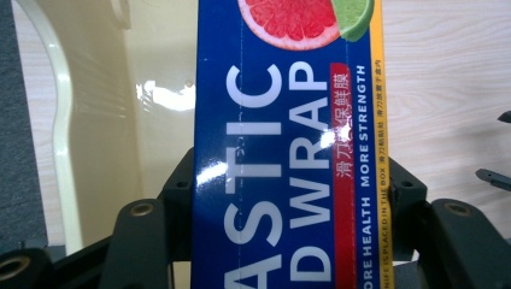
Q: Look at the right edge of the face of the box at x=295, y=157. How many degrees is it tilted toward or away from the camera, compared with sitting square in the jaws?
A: 2 deg away from the camera.
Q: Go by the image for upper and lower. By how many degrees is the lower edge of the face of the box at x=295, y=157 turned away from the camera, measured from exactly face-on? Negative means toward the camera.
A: -1
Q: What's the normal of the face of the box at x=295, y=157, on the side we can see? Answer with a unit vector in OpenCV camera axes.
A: [0.03, -0.07, -1.00]
